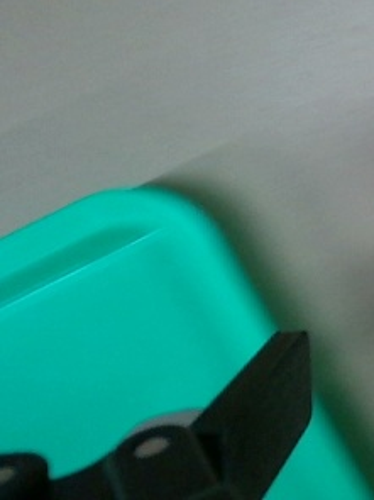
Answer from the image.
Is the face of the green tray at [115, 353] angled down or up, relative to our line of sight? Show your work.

Normal (right, down, forward): x=-0.43, y=0.28, z=-0.86
Result: Down.

